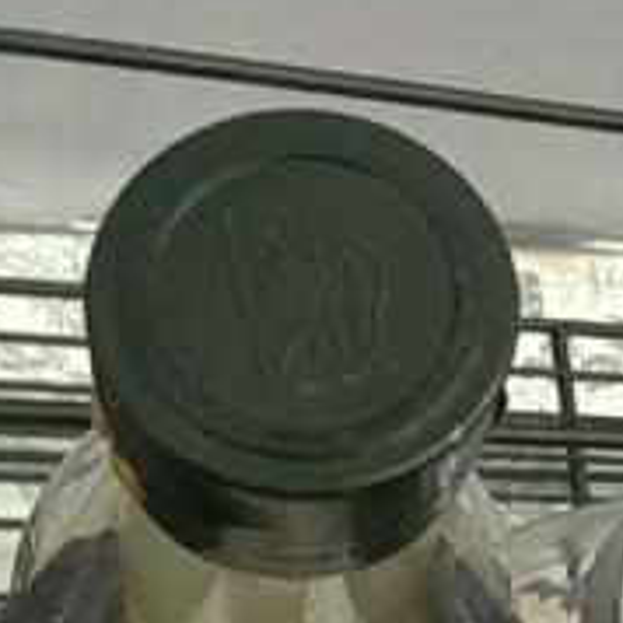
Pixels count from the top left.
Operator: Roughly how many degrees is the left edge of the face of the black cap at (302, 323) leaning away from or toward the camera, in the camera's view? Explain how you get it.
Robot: Normal (right, down, forward): x=0.04, y=-0.48, z=-0.88
Result: Toward the camera by 2 deg
